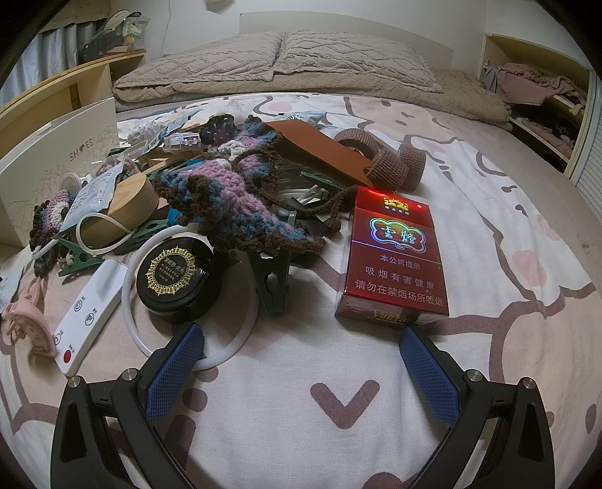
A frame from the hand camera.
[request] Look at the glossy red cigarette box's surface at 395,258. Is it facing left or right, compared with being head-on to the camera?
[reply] right
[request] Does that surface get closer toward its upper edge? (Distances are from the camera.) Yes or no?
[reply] no
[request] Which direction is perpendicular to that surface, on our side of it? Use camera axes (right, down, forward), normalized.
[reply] [0.07, -0.67, -0.74]
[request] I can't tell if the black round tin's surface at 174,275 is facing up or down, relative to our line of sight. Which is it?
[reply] up
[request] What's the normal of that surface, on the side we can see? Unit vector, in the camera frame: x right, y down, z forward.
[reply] [0.05, -0.65, -0.76]
